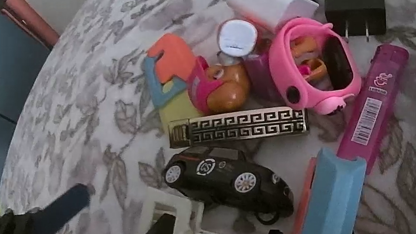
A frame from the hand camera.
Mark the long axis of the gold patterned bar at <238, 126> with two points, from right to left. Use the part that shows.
<308, 119> and <168, 135>
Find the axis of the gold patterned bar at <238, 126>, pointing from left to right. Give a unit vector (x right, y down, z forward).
x=0.88, y=-0.11, z=-0.46
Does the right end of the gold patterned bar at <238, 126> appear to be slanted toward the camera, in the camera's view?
Yes
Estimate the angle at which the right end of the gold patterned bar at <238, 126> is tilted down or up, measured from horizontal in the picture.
6° up
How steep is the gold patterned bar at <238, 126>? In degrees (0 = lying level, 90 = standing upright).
6°
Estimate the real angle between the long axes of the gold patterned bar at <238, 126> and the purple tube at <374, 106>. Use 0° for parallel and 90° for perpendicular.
65°
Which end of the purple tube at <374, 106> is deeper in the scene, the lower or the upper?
Upper
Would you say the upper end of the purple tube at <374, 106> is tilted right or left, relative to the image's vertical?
Right
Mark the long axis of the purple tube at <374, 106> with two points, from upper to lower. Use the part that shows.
<395, 45> and <351, 167>
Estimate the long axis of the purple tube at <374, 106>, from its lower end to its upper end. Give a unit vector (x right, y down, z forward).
x=0.46, y=-0.87, z=0.19
